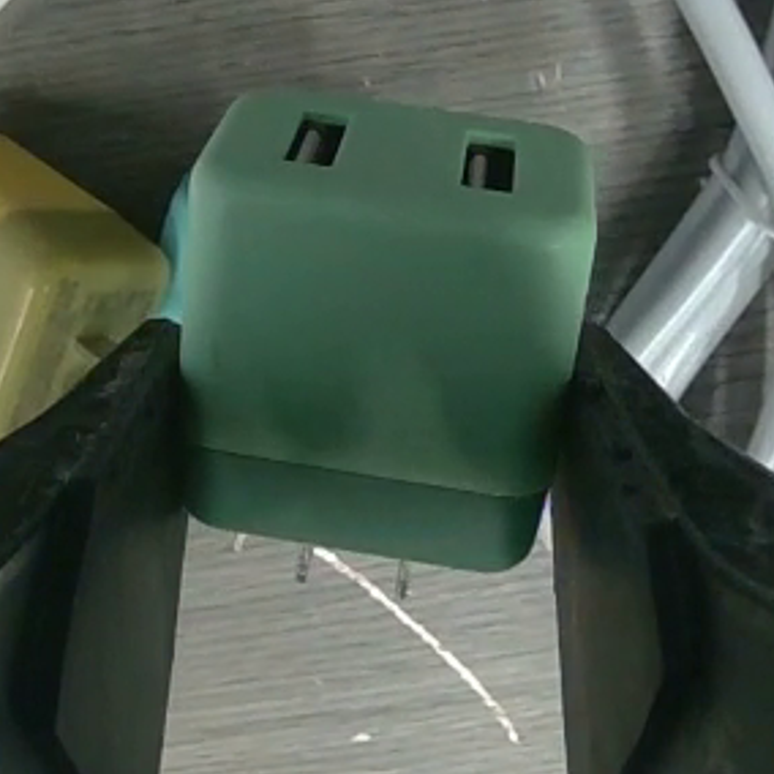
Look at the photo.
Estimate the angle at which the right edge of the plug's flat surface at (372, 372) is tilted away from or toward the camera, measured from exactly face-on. Toward the camera by 5°.
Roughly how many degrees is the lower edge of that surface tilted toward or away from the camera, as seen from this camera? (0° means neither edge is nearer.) Away from the camera by 28°.
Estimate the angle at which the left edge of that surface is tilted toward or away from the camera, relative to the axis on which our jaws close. Away from the camera by 5°.
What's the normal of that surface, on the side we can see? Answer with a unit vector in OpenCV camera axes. x=-0.07, y=0.49, z=-0.87
